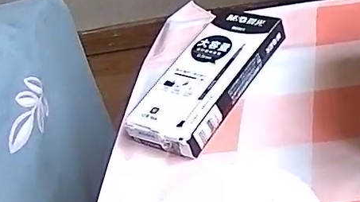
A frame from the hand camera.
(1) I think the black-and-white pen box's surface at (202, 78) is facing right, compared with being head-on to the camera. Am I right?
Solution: No.
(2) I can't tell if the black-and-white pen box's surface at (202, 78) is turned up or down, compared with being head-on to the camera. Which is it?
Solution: Up.
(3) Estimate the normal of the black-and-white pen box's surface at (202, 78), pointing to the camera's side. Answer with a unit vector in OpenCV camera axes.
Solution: (-0.28, -0.73, -0.62)
